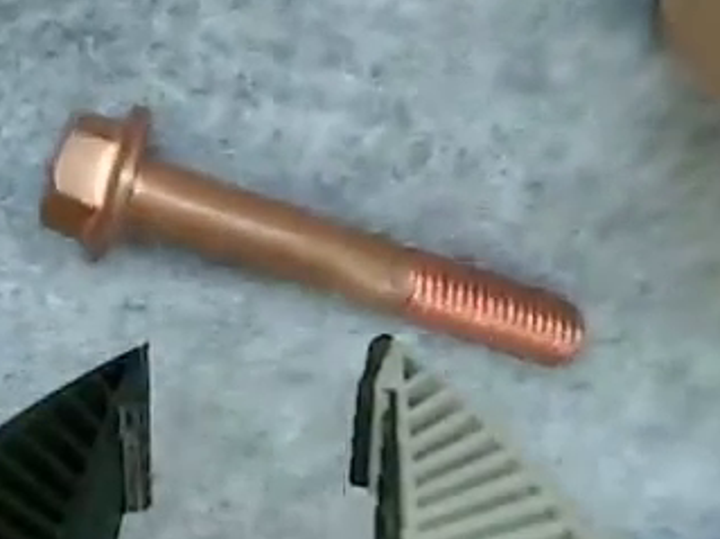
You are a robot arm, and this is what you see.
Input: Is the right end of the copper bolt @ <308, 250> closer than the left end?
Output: No.
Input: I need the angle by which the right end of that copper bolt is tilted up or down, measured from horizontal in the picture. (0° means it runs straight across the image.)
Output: Down by 18 degrees.
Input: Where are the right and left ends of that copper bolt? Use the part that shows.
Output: <584, 341> and <49, 163>
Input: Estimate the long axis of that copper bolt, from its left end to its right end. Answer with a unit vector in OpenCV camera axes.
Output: (0.91, 0.30, 0.29)
